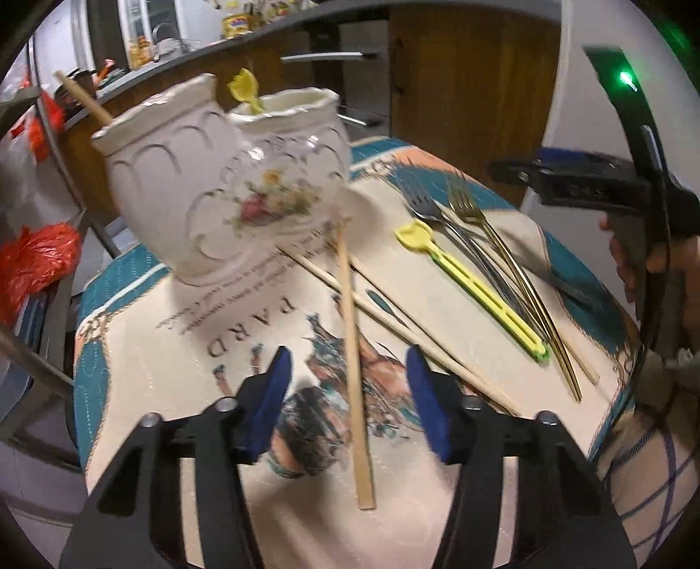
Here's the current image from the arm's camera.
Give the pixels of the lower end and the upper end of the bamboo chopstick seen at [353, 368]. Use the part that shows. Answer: [365, 509] and [340, 224]
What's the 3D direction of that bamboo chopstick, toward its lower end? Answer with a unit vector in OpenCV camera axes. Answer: x=0.08, y=0.78, z=-0.62
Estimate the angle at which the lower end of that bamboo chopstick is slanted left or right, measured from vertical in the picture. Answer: Right by 5°
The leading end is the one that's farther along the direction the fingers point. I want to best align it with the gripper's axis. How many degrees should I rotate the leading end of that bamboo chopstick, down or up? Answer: Turn it down by 37°
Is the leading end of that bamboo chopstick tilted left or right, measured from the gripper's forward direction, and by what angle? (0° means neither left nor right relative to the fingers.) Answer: Left by 5°
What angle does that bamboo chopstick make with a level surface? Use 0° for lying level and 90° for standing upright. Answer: 0°
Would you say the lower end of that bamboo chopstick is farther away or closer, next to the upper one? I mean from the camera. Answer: Closer
